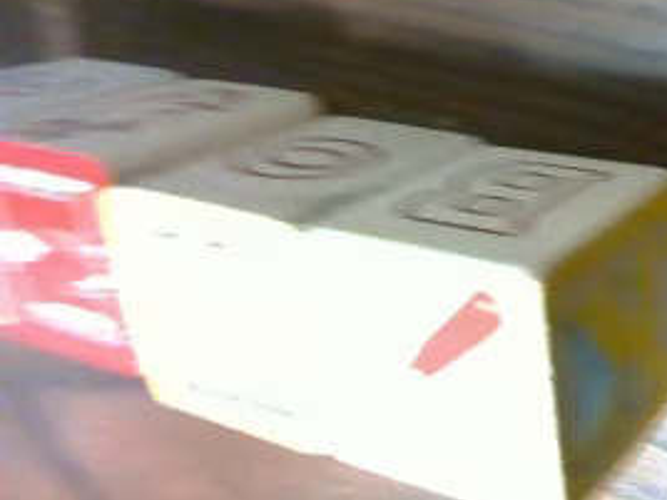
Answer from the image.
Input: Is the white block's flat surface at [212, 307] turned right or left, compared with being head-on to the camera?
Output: left
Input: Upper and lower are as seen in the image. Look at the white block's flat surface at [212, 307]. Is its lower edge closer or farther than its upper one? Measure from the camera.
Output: farther
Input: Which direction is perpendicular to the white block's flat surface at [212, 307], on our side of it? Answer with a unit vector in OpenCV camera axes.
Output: (-0.73, 0.37, -0.58)
